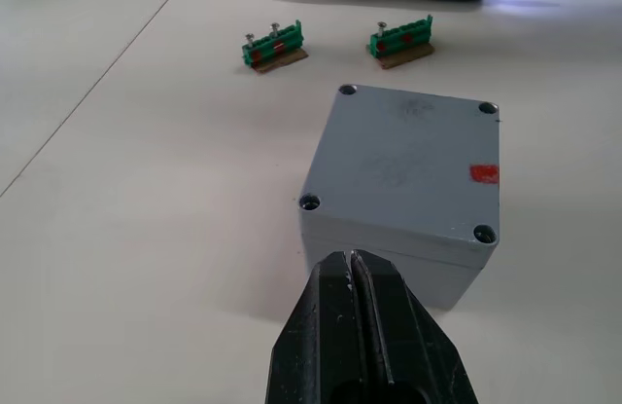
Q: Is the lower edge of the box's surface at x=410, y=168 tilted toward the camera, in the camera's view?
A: yes
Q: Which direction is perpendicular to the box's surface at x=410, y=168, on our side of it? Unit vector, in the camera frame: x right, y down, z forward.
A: (-0.05, -0.63, -0.78)
